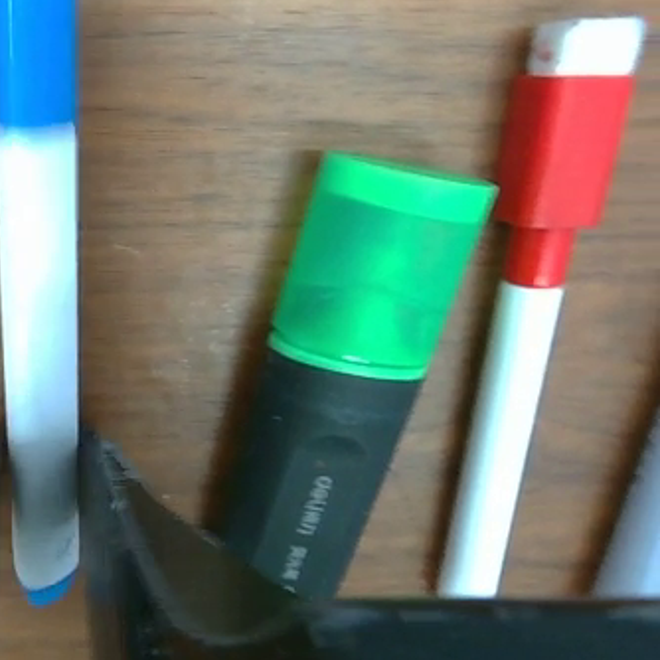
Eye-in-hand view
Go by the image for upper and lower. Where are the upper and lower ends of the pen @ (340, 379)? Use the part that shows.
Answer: (402, 164) and (279, 586)
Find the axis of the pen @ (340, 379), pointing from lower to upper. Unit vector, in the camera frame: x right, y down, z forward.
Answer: (0.24, -0.93, -0.26)
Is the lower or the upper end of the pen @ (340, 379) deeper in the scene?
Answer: Lower.
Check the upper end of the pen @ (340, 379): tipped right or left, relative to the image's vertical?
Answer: Right.
